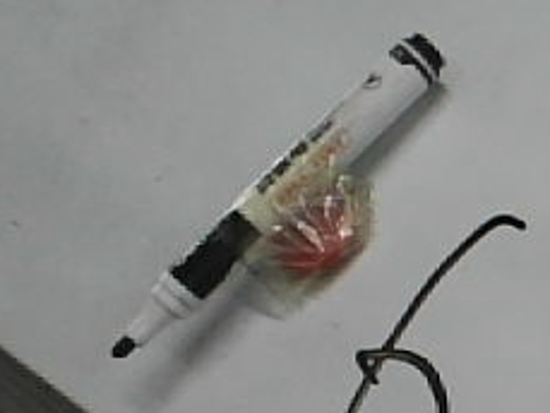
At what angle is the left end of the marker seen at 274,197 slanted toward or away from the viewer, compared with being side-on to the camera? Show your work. Ends: left 111,354; right 432,45
Axis, right to left (right, down, forward): [-0.70, 0.71, -0.06]
Result: Toward by 4 degrees.
